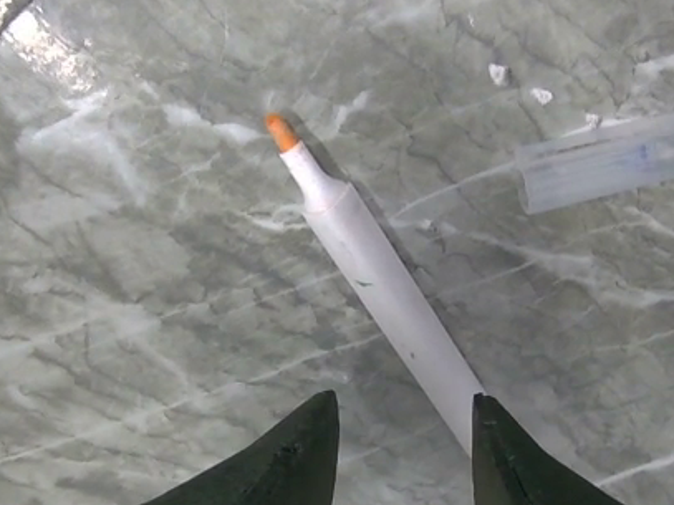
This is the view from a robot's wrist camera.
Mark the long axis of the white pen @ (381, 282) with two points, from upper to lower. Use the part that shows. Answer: (268, 115) and (490, 440)
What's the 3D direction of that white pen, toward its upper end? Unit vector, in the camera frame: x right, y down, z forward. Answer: (-0.55, -0.78, -0.31)
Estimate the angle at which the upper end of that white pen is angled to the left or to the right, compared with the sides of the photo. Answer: 34° left.
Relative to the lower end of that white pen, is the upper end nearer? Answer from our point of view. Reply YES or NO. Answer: YES
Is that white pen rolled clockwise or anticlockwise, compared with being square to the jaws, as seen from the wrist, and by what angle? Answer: 30° anticlockwise.
